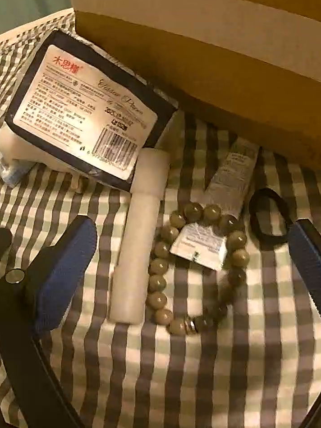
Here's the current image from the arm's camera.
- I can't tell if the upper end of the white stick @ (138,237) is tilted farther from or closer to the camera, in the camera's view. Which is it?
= Farther.
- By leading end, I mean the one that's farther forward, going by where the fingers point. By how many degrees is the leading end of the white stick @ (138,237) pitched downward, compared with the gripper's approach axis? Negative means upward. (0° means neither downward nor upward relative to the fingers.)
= -45
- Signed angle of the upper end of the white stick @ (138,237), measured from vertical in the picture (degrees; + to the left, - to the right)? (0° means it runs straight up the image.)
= -11
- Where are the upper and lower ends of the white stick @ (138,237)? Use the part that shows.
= (156,149) and (123,324)
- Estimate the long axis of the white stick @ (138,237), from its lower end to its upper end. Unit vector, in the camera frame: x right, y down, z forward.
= [0.17, -0.95, 0.26]
